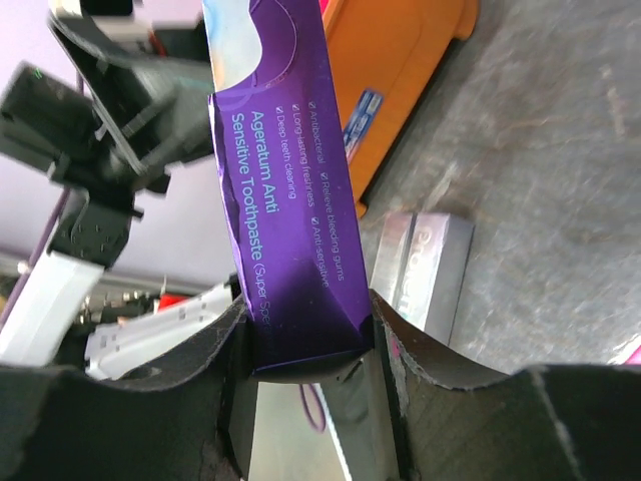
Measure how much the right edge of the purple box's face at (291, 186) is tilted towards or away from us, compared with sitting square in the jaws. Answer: away from us by 6 deg
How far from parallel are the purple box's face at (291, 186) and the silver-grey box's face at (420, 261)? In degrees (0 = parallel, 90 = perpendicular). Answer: 67 deg
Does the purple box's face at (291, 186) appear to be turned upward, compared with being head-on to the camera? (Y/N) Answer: Y
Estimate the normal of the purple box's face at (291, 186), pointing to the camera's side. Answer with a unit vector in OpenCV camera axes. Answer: [0.11, -0.07, -0.99]
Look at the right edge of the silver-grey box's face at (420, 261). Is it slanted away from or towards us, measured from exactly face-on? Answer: towards us
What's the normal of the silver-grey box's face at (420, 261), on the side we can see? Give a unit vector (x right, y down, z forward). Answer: [-0.86, -0.20, -0.48]
